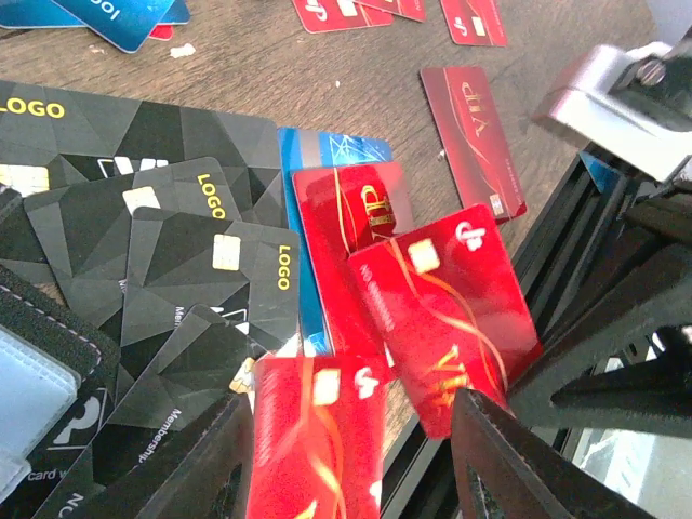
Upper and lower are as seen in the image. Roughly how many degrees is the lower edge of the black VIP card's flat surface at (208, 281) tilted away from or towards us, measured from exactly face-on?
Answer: Towards by 7°
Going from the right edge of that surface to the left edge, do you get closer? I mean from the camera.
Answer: Yes
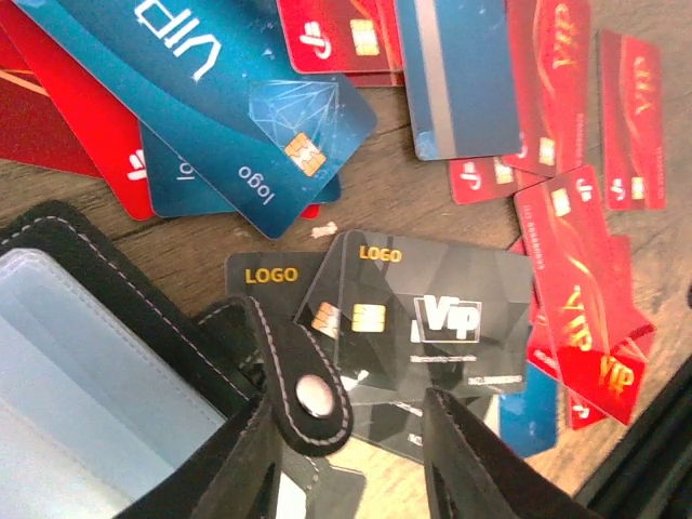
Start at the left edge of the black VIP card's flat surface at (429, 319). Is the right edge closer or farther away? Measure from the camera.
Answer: Farther away
